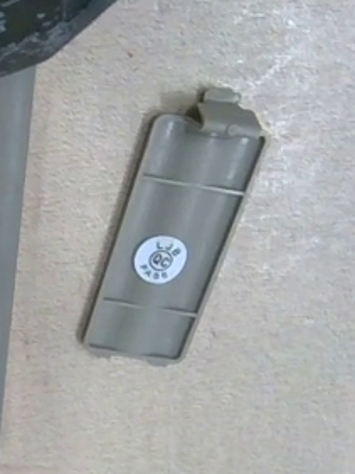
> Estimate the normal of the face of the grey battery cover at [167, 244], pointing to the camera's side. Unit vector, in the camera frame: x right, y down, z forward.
x=0.31, y=0.41, z=-0.86
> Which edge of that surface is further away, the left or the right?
The right edge
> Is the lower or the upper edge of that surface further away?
The lower edge
